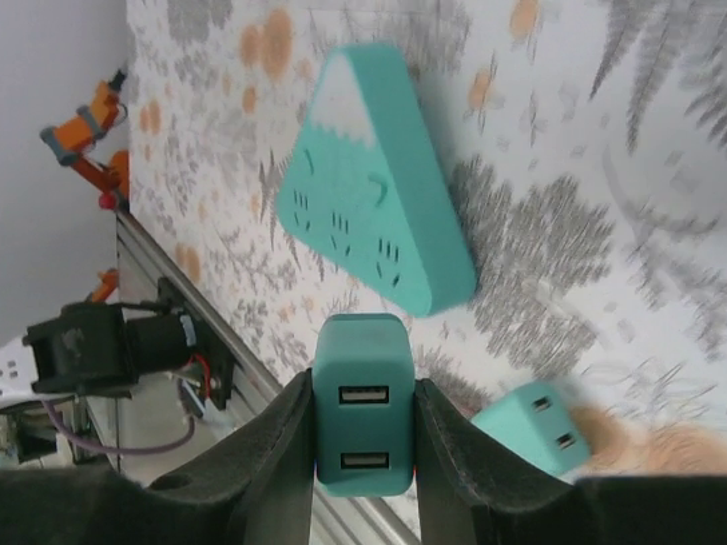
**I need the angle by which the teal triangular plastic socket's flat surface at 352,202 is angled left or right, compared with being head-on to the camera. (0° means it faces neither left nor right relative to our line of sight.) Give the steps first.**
Normal (right, down, forward): [-0.80, 0.27, -0.53]
Result: 56 degrees left

